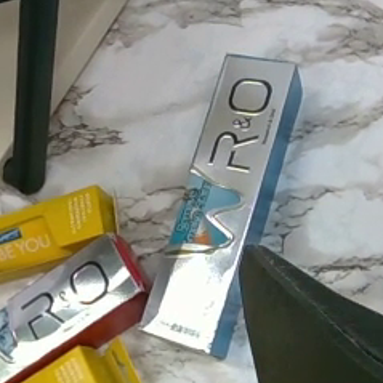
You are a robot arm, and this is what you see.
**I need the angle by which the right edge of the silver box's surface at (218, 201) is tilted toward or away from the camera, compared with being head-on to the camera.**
15 deg toward

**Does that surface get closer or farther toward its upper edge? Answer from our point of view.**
Farther

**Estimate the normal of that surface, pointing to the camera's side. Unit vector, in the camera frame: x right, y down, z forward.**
x=-0.28, y=-0.32, z=-0.91

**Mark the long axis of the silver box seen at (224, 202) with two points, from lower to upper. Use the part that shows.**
(184, 346) and (265, 57)

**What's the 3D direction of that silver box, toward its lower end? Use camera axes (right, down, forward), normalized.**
x=-0.27, y=0.93, z=-0.25

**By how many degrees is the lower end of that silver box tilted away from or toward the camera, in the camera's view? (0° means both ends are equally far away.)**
15 deg toward

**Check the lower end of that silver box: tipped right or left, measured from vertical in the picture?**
Left

